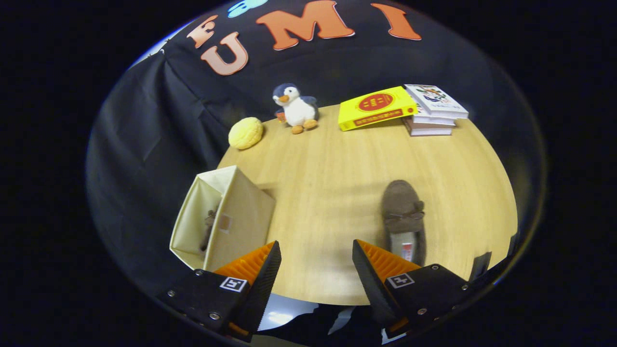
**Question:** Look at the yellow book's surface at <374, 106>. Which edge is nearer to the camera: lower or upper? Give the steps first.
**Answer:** Normal (right, down, forward): [-0.57, -0.54, -0.62]
Result: the lower edge

